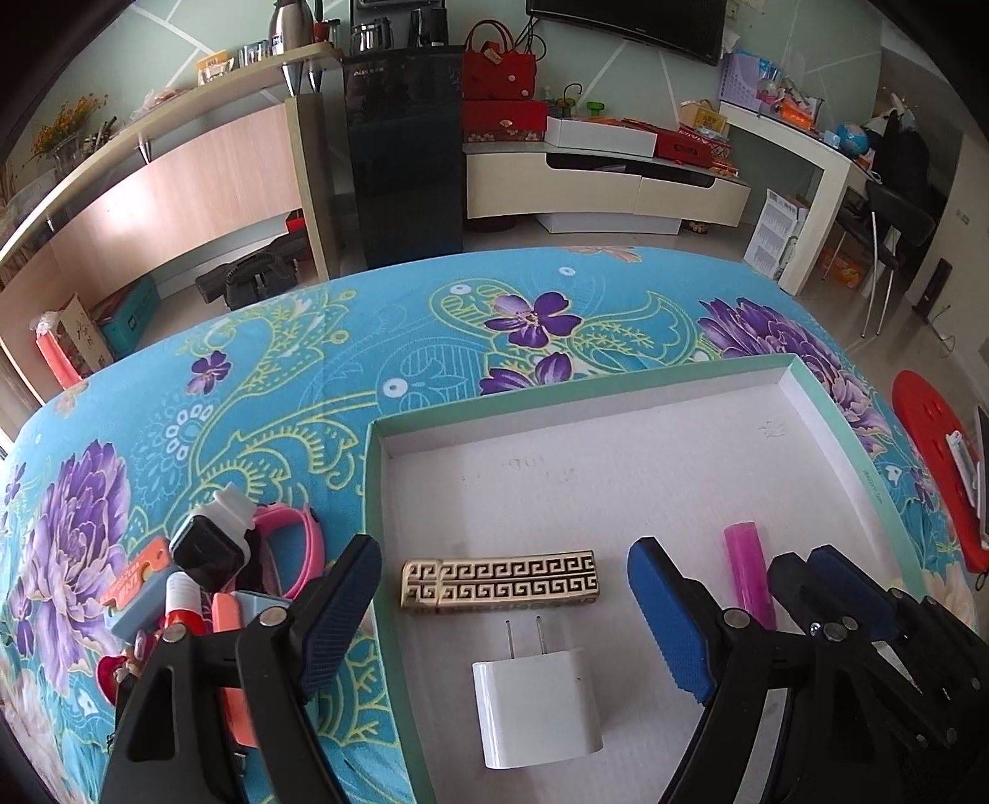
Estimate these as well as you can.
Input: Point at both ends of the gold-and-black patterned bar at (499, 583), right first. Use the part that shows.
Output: (598, 575) and (399, 586)
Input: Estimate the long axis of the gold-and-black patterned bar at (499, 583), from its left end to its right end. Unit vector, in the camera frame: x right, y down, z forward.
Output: x=1.00, y=-0.04, z=0.03
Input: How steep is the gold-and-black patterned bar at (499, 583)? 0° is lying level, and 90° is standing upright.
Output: 1 deg
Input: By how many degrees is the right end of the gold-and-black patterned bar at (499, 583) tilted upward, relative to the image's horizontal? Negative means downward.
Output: 3
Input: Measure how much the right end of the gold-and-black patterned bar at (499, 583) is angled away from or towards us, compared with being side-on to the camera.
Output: 1 deg away
